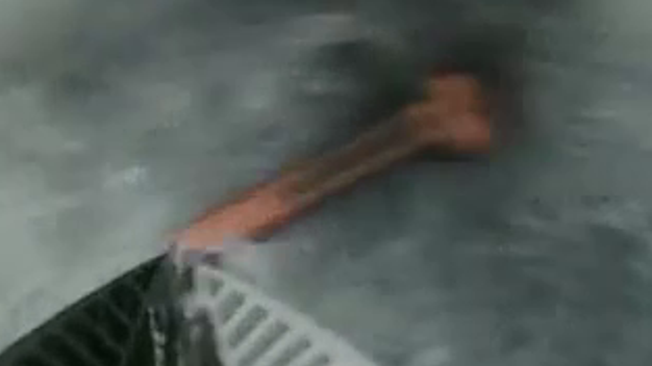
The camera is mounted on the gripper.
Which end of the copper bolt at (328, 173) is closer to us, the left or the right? the right end
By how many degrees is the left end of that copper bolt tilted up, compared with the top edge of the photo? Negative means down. -26
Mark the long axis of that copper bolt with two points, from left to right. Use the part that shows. (173, 248) and (488, 96)
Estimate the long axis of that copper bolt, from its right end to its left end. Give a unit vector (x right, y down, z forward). (-0.87, 0.42, 0.26)
